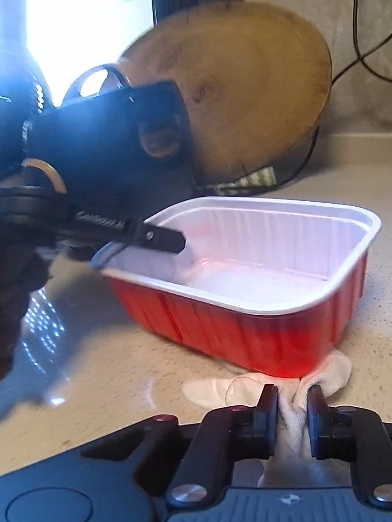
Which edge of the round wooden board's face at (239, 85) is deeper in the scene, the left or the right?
The left edge.

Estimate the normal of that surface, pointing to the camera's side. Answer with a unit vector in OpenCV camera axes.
[-0.34, 0.16, -0.93]

